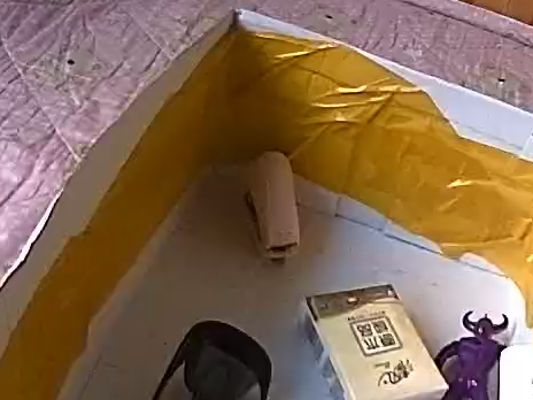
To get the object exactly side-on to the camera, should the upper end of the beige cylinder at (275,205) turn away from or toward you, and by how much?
turn it toward me by 16°

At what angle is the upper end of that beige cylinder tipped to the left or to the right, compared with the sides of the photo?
left by 9°

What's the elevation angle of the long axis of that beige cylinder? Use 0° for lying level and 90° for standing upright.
30°

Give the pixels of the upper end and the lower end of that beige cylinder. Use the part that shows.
(267,151) and (284,259)

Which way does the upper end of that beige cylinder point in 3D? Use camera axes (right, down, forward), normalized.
[-0.16, -0.95, 0.28]

